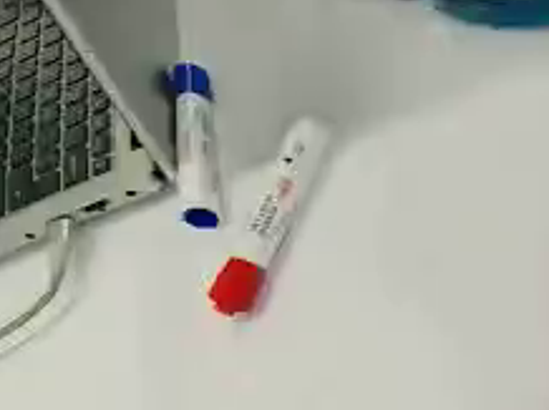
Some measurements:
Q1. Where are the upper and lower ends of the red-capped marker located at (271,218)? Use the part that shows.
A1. (318,123) and (224,313)

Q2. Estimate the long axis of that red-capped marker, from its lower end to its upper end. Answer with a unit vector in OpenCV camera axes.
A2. [0.41, -0.83, 0.38]

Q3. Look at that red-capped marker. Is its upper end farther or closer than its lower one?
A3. Farther.

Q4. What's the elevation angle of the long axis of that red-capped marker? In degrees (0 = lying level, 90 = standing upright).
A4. 0 degrees.

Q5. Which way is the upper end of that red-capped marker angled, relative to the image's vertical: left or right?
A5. Right.

